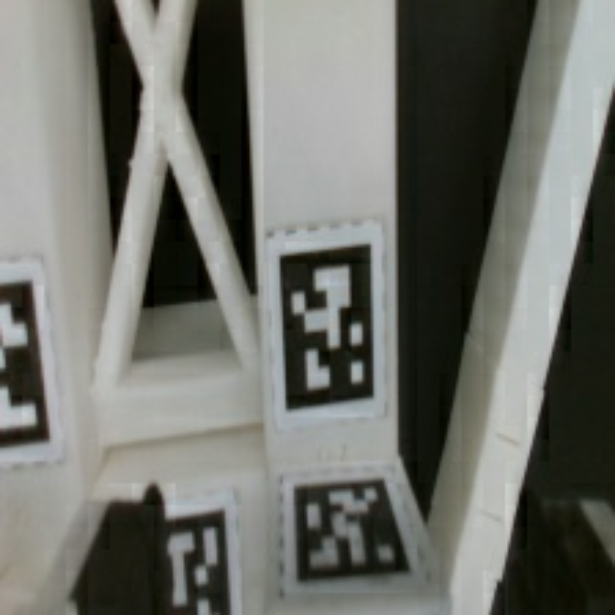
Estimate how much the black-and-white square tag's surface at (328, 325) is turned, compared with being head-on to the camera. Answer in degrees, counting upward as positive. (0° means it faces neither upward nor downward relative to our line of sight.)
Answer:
-12
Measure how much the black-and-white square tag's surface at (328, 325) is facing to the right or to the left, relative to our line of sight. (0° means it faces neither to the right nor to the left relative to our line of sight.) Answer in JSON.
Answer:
{"direction": "right", "degrees": 5}
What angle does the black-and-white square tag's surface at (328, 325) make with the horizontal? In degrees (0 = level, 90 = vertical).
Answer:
5 degrees
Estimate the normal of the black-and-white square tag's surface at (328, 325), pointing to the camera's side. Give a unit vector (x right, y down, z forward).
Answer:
[0.03, 0.18, -0.98]
